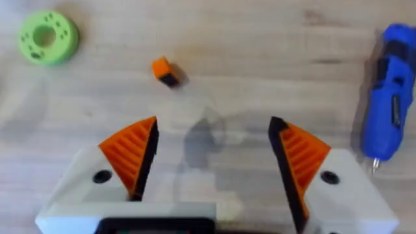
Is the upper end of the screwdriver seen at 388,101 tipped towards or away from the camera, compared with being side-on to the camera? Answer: Away
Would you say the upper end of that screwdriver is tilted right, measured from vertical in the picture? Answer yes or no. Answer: Yes
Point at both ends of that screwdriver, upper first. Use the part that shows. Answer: 401,23 and 376,173
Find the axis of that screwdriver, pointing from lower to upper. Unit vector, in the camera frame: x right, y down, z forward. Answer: [0.23, -0.97, 0.07]
